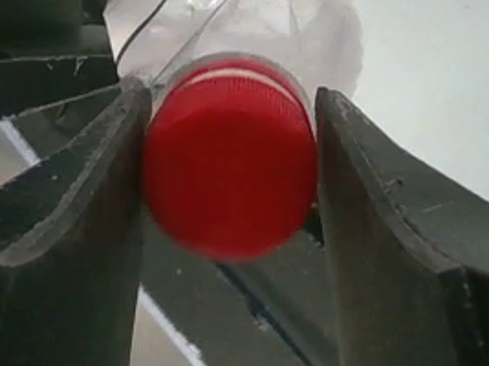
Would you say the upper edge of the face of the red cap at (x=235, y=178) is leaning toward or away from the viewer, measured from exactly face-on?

toward

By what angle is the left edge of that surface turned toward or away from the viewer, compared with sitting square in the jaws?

2° toward

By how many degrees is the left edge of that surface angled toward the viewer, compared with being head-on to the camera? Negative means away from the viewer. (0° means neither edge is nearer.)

1

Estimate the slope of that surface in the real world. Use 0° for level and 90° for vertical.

38°

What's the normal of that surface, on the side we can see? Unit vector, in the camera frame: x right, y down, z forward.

x=0.03, y=0.30, z=-0.95

